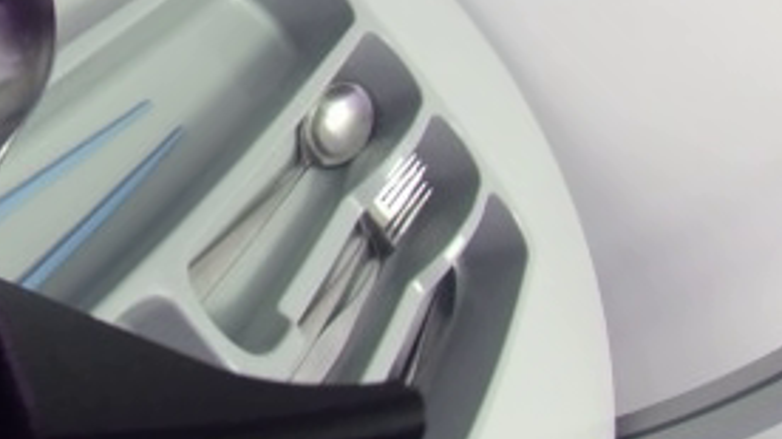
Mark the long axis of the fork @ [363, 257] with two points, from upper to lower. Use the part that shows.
[423, 160] and [296, 349]

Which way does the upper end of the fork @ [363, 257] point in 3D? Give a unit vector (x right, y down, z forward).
[0.37, -0.56, 0.74]

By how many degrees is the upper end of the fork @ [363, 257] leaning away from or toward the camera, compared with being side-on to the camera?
46° away

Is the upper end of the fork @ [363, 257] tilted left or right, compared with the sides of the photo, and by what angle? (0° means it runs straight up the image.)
34° right

